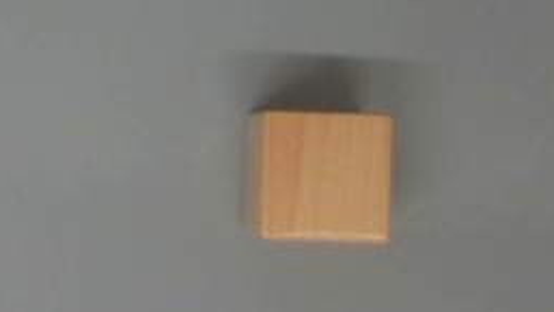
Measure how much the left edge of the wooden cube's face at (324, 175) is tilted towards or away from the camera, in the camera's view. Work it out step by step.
Normal (right, down, forward): [0.17, 0.02, -0.99]
Result: towards the camera by 12°
